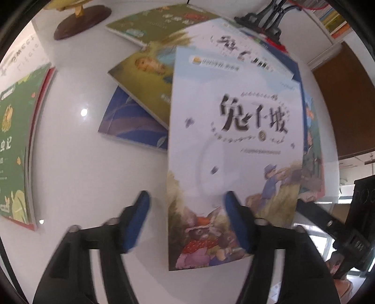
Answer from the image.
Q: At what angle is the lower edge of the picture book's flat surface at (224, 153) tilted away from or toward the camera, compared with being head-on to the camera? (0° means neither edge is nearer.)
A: toward the camera by 2 degrees
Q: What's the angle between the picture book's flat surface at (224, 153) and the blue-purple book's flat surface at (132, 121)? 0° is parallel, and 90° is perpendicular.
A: 8 degrees
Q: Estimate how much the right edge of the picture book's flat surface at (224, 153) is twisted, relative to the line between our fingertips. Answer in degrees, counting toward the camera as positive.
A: -9
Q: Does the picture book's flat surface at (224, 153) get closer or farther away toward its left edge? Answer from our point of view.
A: closer
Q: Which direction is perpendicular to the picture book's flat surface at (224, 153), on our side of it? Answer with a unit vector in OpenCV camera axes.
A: [0.18, -0.04, -0.98]
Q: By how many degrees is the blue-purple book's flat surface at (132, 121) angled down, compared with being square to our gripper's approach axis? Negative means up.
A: -25
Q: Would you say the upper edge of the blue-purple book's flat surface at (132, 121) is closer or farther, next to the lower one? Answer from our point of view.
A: farther
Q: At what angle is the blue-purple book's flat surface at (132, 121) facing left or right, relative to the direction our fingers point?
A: right by 12 degrees
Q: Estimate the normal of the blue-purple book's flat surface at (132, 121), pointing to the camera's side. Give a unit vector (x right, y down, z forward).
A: [0.21, -0.19, -0.96]
